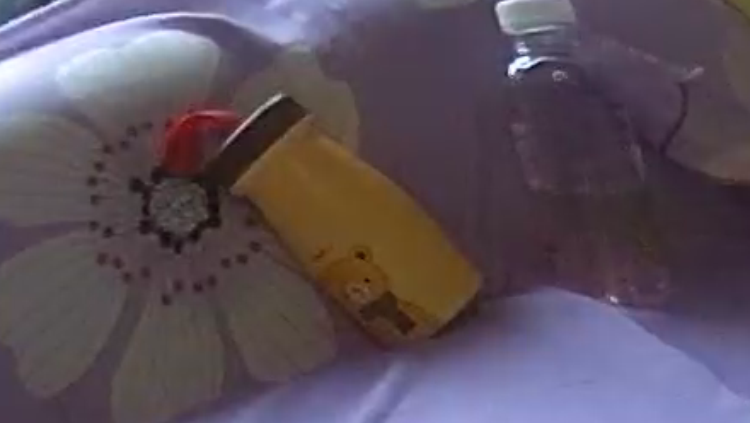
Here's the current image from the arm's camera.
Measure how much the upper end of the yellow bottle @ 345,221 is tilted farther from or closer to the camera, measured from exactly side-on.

Farther by 4°

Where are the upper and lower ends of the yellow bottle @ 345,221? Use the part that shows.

240,122 and 444,327

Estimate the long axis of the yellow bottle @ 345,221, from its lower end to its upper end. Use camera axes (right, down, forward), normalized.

[-0.67, -0.74, 0.06]

